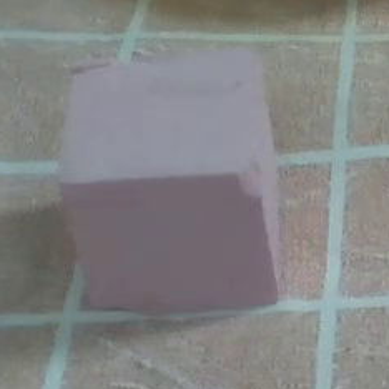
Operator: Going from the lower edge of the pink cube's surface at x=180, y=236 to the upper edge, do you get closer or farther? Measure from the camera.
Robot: closer
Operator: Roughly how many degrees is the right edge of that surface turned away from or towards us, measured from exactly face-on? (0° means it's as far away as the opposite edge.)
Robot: 7 deg towards us
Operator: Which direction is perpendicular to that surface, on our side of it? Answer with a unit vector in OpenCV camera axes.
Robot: (-0.08, 0.68, -0.73)
